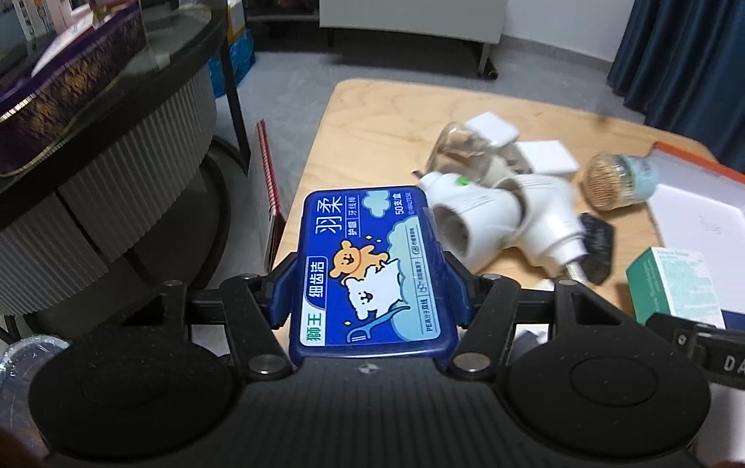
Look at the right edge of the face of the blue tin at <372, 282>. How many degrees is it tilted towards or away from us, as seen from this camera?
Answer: Towards by 3°
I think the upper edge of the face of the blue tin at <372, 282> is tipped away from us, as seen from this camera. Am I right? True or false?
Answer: True
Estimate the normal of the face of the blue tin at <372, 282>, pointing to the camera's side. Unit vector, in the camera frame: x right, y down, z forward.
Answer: x=-0.04, y=-0.64, z=-0.77
